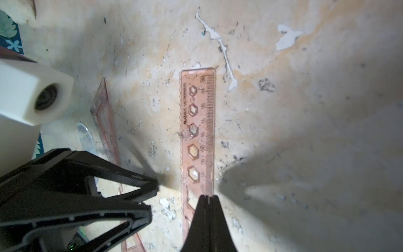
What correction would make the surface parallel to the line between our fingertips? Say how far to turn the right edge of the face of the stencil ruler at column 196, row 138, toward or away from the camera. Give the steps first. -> Normal (right, down, forward): (-0.56, 0.16, -0.82)
Line between the fingertips: (1.00, 0.01, -0.05)
Result: turn it 31 deg away from the camera
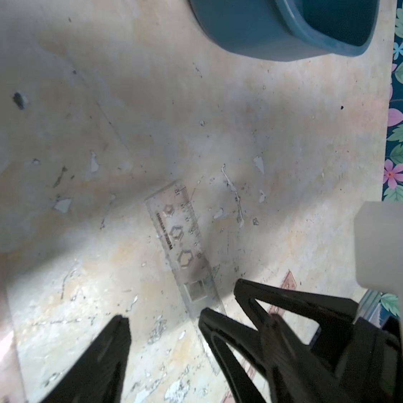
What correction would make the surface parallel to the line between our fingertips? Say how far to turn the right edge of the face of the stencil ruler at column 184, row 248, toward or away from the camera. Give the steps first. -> Normal (right, down, forward): (0.66, 0.12, -0.74)
Line between the fingertips: (1.00, 0.00, 0.00)
Result: turn it 41 deg toward the camera
